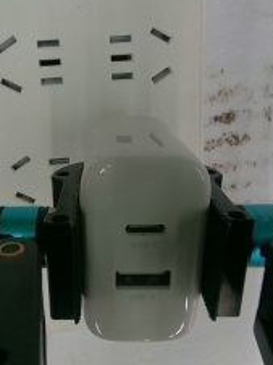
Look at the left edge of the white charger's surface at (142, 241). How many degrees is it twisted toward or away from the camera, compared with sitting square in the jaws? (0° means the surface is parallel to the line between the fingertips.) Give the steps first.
Normal (right, down, forward): (0.12, 0.31, -0.94)
Line between the fingertips: (0.99, 0.00, 0.12)
Result: 0°.
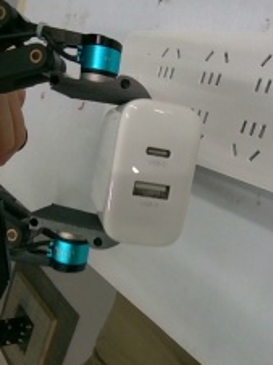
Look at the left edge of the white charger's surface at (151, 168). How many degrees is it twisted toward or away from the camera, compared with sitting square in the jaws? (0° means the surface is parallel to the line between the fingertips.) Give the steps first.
Normal (right, down, forward): (0.11, 0.17, -0.98)
Line between the fingertips: (1.00, 0.01, 0.04)
Result: Toward by 4°.
